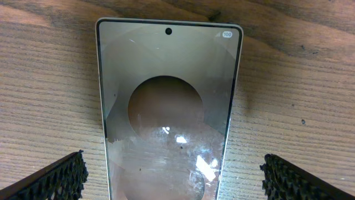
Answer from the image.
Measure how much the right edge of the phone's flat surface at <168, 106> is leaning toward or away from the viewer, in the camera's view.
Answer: toward by 3 degrees
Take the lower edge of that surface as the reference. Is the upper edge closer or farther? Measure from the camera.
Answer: closer
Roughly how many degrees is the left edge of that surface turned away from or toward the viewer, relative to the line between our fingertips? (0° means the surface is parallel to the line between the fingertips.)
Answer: 0 degrees
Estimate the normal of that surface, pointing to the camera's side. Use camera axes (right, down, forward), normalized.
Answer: x=0.00, y=0.31, z=-0.95
